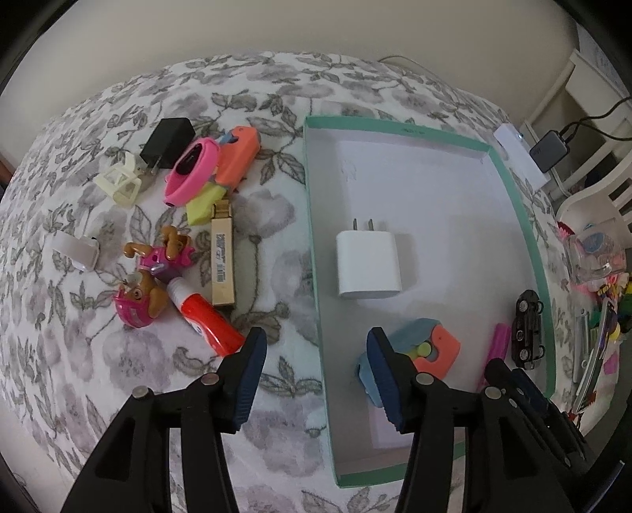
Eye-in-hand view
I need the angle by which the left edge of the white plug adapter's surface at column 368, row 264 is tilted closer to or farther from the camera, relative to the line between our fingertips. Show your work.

Normal (right, down, forward): (0.04, -0.35, -0.94)
Line between the fingertips: (1.00, 0.01, 0.02)
Result: 1 degree closer

